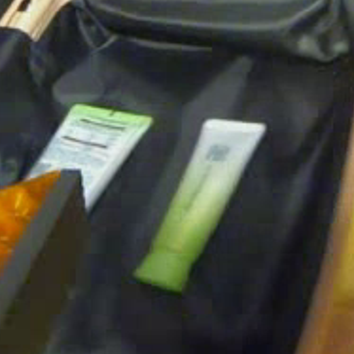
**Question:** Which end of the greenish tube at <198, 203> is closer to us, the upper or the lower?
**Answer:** lower

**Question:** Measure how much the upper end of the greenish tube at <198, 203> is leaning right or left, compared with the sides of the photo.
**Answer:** right by 25°

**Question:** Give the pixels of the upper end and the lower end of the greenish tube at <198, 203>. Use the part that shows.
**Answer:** <237, 116> and <157, 287>

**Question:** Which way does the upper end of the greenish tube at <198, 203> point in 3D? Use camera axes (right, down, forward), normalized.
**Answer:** [0.37, -0.89, 0.28]

